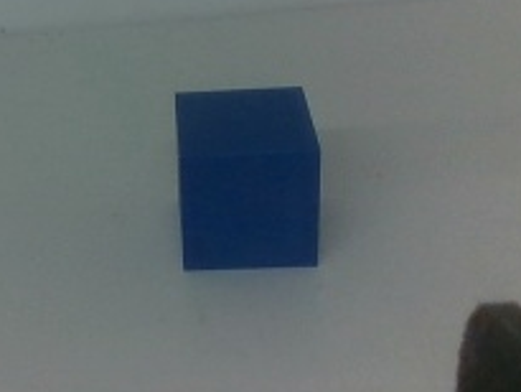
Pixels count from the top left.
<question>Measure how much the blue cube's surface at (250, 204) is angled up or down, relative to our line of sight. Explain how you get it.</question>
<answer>Normal (right, down, forward): [0.09, 0.65, -0.76]
Result: Down by 41°</answer>
